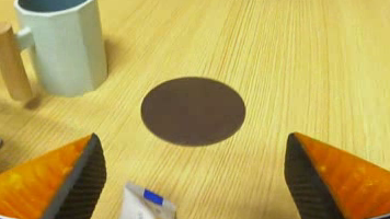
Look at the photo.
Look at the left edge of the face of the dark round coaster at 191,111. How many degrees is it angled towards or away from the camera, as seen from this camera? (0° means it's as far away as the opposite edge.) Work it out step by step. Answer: Normal (right, down, forward): (-0.01, -0.62, -0.79)
Result: 1 degree away
